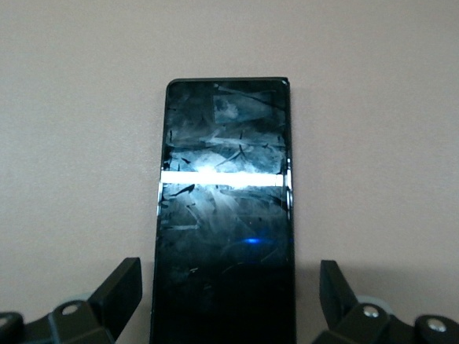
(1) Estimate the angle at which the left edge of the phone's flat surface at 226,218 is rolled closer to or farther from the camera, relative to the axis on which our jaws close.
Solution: 1 degree farther
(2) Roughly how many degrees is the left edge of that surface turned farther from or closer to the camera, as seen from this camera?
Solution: 5 degrees farther
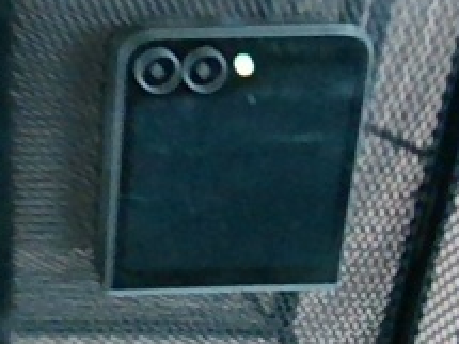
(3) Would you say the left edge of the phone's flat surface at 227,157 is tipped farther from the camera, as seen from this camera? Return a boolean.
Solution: false
